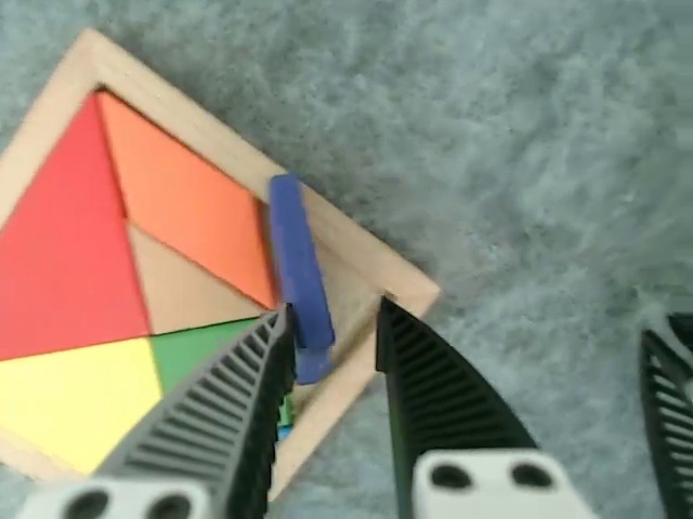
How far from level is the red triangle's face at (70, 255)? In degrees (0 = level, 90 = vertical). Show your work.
Normal (right, down, forward): [0.04, 0.22, -0.98]
Up: [0.04, 0.20, -0.98]
Result: 1 degree

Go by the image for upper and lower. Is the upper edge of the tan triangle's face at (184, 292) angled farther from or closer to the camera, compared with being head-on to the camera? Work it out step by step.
Normal (right, down, forward): [0.08, 0.23, -0.97]
Result: closer to the camera

